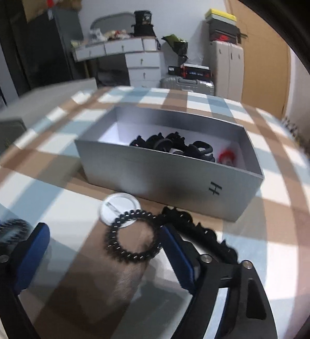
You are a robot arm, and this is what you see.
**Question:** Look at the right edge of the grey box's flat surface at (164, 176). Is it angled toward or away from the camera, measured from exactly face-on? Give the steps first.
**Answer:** Normal (right, down, forward): x=-0.26, y=0.63, z=-0.74
Result: Toward the camera.

